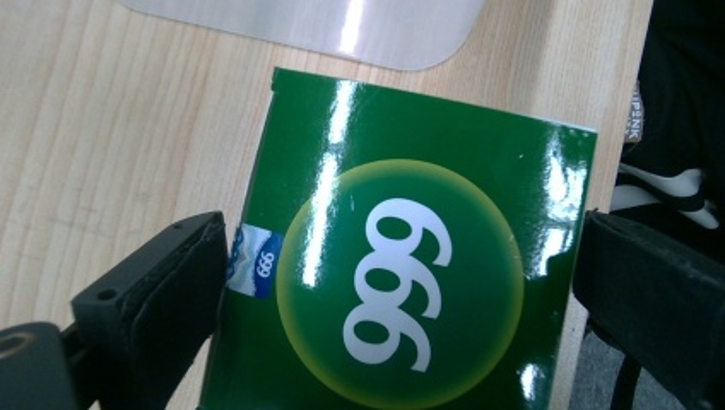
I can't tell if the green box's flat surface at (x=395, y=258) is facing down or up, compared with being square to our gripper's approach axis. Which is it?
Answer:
Up.
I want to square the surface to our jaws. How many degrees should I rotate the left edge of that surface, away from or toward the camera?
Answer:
Turn it toward the camera by 1°.
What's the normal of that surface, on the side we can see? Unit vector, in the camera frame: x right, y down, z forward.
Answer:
x=-0.02, y=-0.06, z=-1.00
